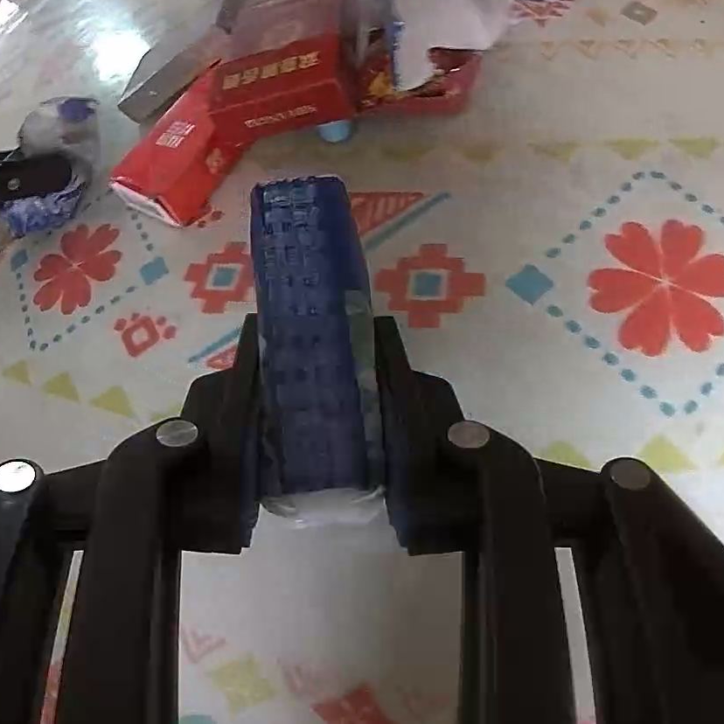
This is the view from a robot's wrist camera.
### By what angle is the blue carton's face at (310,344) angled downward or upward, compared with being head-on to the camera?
25 deg up

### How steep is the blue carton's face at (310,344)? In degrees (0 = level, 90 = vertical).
12 deg

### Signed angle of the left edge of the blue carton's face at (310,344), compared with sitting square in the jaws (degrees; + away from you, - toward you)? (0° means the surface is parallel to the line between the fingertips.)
6

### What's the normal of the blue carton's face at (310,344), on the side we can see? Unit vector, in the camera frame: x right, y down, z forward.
[-0.02, -0.39, -0.92]

